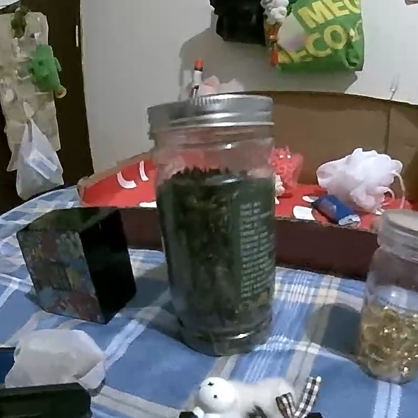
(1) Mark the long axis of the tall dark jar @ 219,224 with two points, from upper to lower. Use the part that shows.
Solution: 212,95 and 228,354
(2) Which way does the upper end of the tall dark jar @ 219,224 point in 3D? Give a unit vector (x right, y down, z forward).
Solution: (-0.08, -0.96, -0.27)
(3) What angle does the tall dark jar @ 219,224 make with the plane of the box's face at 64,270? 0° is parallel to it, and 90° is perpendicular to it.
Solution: 1°.
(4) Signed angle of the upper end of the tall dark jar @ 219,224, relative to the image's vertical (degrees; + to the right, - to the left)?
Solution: -4
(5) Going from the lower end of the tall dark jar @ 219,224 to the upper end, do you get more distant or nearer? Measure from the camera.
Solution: Nearer.
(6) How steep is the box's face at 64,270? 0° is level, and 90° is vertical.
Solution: 89°.
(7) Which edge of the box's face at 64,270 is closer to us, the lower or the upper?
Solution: Upper.
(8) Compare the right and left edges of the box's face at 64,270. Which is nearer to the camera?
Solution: Right.
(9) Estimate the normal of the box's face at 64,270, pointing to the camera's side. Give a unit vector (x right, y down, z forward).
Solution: (-0.40, 0.29, -0.87)
